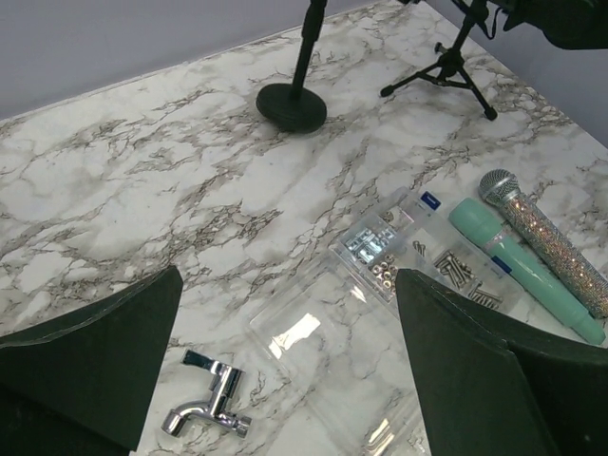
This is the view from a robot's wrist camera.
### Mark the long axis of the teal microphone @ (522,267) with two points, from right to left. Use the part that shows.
(603,341) and (457,206)

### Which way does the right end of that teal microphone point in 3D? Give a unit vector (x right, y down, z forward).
x=0.66, y=0.71, z=-0.25

